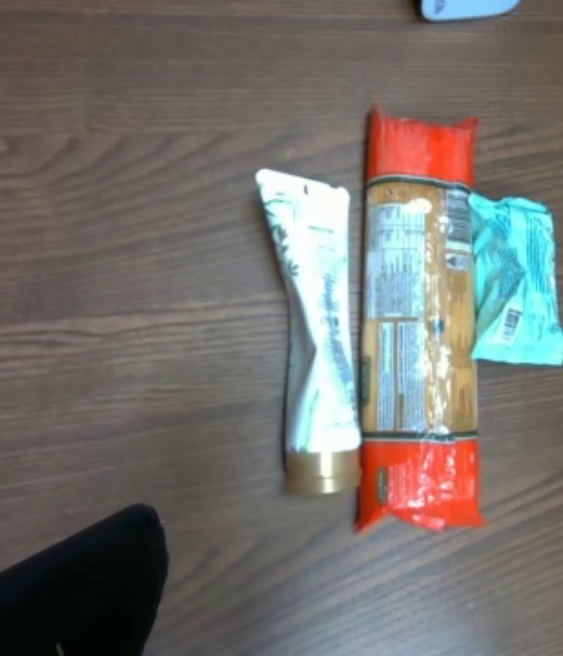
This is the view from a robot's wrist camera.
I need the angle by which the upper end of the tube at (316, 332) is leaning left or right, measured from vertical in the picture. Left by 3°.
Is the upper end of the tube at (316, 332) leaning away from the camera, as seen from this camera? Yes.
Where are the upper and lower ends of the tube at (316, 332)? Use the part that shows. (307, 170) and (326, 493)
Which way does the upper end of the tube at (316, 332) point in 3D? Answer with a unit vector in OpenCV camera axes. [-0.05, -0.99, 0.15]
